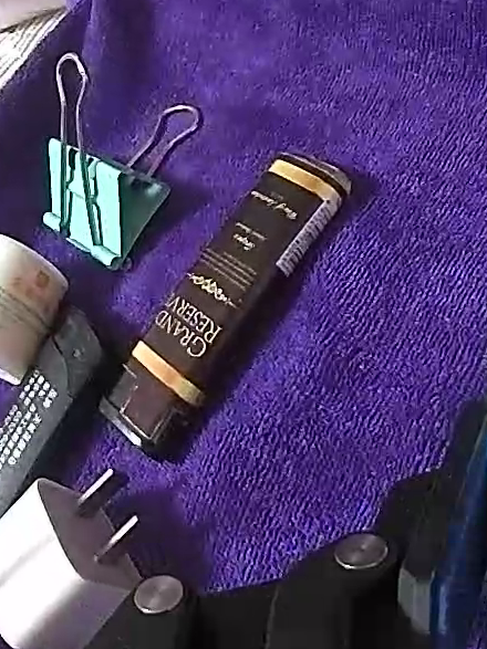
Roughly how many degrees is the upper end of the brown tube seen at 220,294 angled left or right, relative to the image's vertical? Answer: 36 degrees right
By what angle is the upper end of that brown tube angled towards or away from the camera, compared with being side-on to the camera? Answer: 6 degrees away
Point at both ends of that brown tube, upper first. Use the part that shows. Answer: 327,158 and 124,436
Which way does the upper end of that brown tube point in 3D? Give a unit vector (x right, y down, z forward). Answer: [0.60, -0.80, 0.08]
